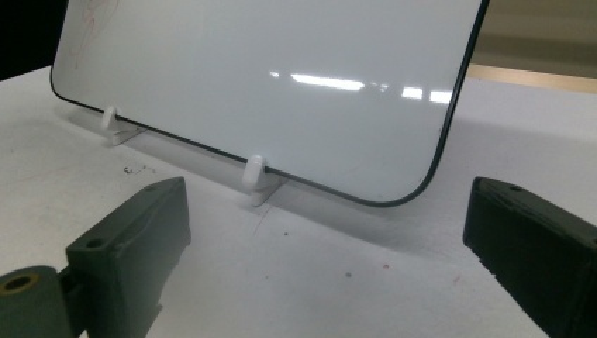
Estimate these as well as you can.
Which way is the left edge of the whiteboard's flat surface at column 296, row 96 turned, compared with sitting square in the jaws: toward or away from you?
Away.
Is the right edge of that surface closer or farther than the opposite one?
Closer.
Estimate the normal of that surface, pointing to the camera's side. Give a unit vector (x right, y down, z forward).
[-0.43, -0.06, -0.90]
